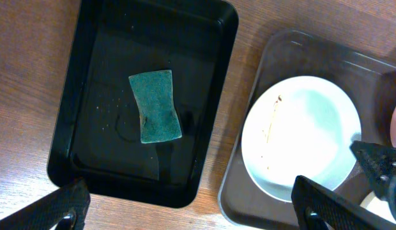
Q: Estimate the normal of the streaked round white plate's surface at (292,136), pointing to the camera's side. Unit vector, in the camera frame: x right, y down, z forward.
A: [0.14, 0.10, -0.99]
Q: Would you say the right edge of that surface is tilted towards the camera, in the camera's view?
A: no
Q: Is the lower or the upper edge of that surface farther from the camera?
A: the lower edge
